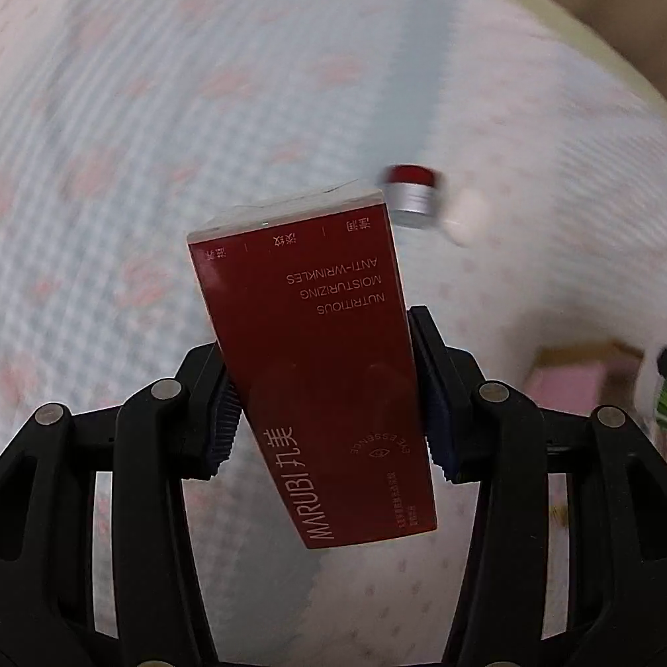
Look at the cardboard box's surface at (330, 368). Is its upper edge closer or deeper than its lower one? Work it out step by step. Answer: Normal (right, down, forward): [-0.01, 0.43, -0.90]
Result: closer
